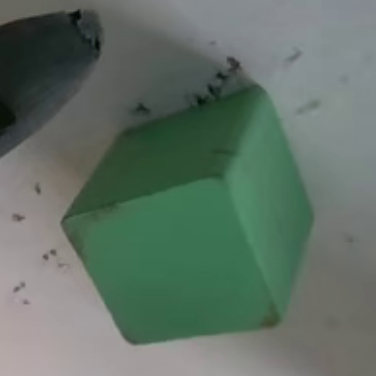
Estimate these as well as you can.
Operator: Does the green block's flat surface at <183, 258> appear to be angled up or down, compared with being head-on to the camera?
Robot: down
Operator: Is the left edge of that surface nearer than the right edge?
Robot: no
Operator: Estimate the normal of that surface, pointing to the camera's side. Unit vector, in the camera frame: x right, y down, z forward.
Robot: (-0.25, 0.48, -0.84)
